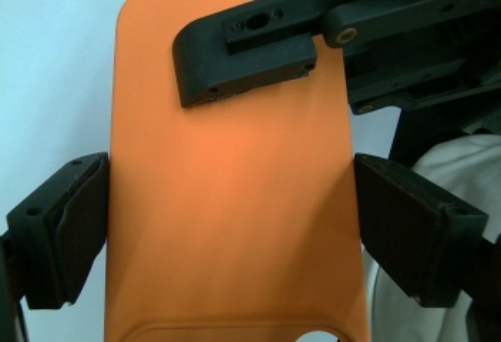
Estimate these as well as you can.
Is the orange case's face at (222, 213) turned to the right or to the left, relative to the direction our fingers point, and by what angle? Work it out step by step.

Normal (right, down, forward): x=0.16, y=-0.17, z=-0.97
Fingers: x=-0.12, y=-0.32, z=0.94
Result: Right by 2 degrees.

